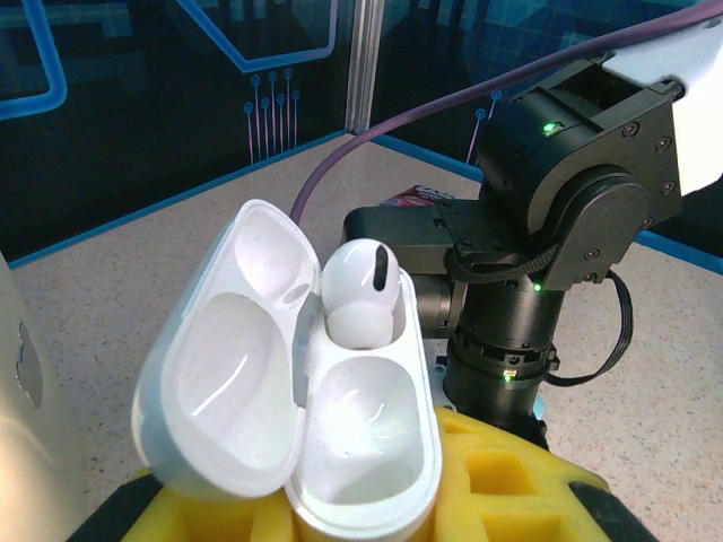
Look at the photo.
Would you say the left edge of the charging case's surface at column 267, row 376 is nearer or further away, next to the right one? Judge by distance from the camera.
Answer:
nearer
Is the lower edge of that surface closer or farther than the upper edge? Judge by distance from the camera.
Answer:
closer
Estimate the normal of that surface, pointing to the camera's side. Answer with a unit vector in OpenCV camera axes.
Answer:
(0.73, -0.57, -0.38)
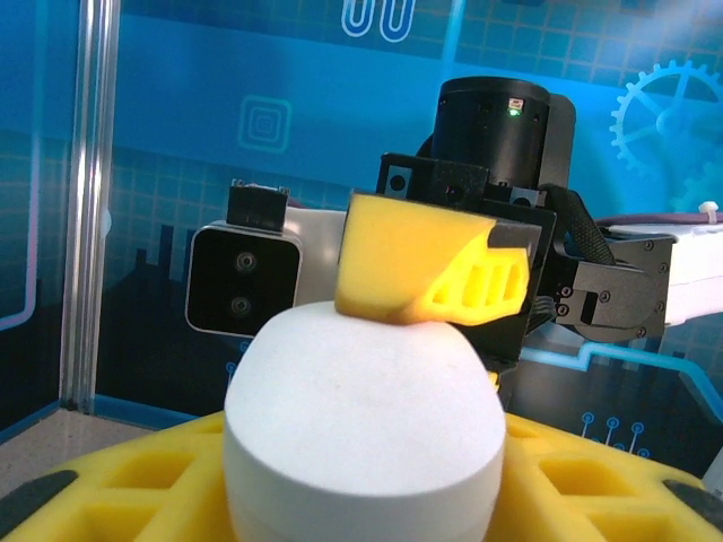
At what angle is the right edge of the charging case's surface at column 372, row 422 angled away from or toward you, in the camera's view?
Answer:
away by 10°
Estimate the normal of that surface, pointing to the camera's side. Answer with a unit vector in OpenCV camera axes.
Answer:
(0.11, -0.91, -0.41)
